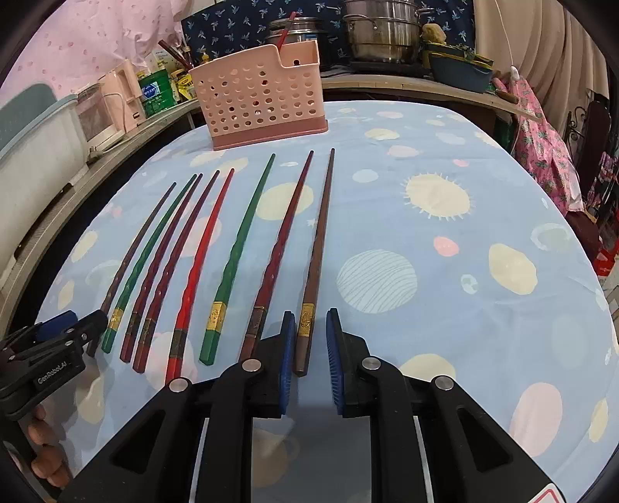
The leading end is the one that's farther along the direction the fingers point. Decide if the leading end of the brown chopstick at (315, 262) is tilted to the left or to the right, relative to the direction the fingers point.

to the right

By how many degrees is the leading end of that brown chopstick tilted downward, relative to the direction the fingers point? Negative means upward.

-36

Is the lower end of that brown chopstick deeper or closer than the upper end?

closer

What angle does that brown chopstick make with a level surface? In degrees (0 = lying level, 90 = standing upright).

0°

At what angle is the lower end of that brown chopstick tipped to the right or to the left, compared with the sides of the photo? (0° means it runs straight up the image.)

9° to the left

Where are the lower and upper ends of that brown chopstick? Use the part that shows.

(298, 376) and (332, 148)

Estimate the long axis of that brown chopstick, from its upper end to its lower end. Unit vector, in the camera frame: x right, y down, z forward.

x=-0.13, y=0.74, z=-0.65

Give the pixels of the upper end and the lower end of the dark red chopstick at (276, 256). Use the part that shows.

(312, 150) and (245, 363)

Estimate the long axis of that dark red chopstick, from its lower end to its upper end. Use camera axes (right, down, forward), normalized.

x=0.16, y=-0.75, z=0.65

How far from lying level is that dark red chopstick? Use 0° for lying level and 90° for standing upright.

0°

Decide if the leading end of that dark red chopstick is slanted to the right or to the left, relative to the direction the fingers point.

to the right

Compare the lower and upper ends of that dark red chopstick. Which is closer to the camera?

the lower end

